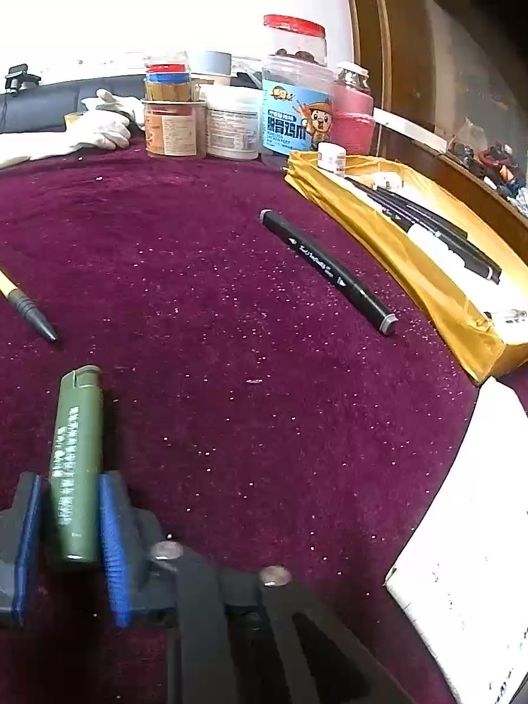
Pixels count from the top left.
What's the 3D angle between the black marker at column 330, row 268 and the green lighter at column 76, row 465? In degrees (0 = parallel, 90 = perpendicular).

14°

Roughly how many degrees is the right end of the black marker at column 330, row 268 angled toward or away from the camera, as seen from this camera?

Toward by 34°

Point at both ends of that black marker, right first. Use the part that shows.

column 391, row 333 and column 261, row 211

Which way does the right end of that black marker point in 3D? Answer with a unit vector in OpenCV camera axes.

[0.51, 0.69, -0.51]

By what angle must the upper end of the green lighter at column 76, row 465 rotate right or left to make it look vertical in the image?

Turn it left by 3°

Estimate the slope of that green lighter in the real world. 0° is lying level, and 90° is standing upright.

3°

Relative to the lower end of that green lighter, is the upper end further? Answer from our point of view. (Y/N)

Y

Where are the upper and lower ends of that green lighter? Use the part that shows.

column 81, row 365 and column 71, row 565

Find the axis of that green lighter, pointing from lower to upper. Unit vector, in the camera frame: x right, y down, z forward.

[-0.32, -0.68, 0.66]

